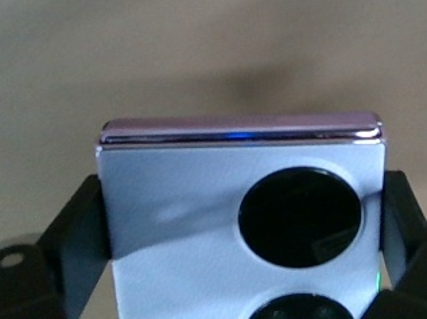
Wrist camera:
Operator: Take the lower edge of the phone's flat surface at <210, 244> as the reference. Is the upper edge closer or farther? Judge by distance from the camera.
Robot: Closer
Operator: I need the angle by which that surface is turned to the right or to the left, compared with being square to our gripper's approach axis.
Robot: 1 degree to the left
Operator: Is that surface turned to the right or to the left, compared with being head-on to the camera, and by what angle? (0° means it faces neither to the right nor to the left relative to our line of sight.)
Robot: 9 degrees to the left
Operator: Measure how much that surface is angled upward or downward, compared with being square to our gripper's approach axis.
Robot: 7 degrees downward
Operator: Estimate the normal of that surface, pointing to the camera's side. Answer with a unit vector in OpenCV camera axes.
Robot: (-0.13, 0.52, -0.85)
